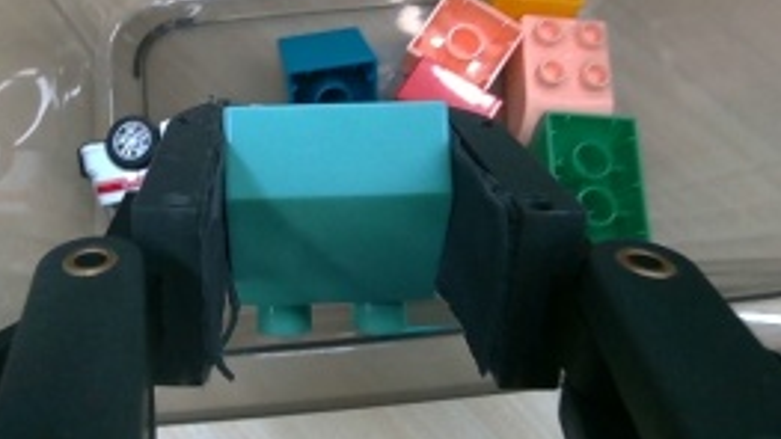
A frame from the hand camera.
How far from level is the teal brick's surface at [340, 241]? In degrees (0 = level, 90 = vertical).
40°
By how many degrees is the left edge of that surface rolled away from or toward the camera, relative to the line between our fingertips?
0°
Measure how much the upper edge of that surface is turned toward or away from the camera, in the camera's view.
33° toward
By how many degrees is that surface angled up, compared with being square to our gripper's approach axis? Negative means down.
-4
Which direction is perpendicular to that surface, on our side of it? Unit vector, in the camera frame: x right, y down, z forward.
x=0.16, y=0.51, z=-0.84
